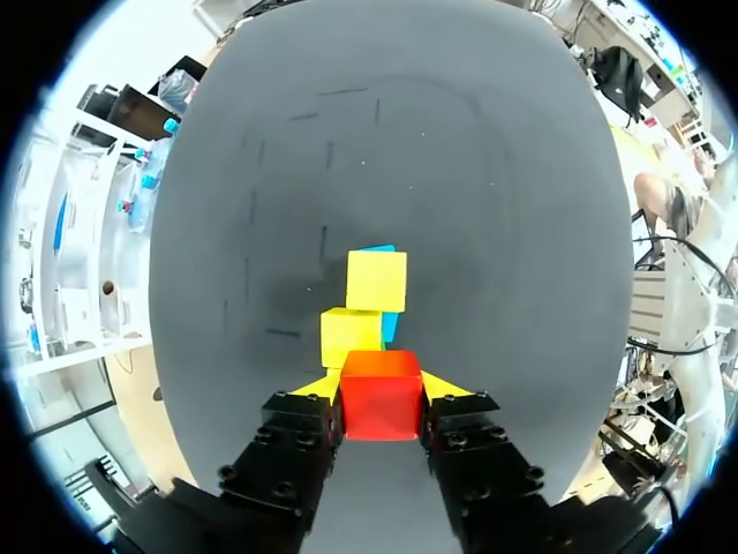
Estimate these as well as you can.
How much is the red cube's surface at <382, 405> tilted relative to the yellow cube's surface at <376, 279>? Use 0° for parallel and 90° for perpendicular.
3 deg
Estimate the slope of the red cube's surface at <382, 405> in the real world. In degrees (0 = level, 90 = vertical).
4 deg
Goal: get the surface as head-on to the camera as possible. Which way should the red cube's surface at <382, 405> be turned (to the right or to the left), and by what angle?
0 deg
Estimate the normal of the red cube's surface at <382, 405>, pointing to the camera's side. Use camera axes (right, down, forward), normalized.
x=-0.06, y=-0.01, z=-1.00
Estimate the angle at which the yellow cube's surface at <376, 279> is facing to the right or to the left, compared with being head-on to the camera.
to the left by 5 deg
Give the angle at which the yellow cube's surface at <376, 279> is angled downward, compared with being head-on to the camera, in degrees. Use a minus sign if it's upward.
0
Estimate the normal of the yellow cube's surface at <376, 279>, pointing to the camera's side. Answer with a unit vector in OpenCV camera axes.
x=-0.11, y=0.00, z=-0.99
